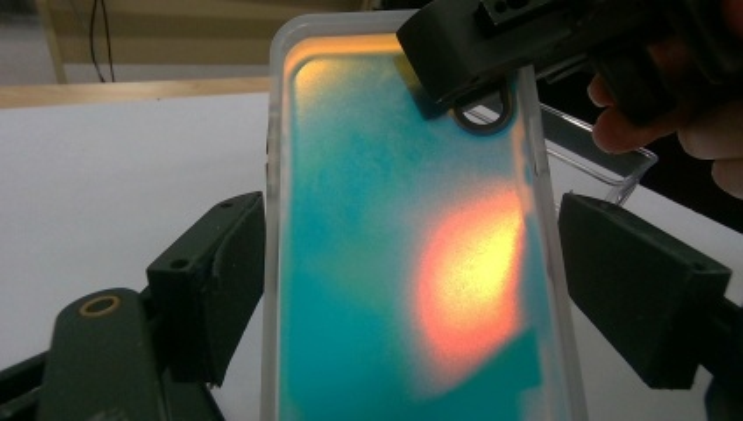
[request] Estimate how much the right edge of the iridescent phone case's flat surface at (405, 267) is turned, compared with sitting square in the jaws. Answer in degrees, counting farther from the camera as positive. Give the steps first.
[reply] Normal (right, down, forward): [-0.06, -0.23, -0.97]
Line between the fingertips: [1.00, 0.01, 0.00]
Result: -3
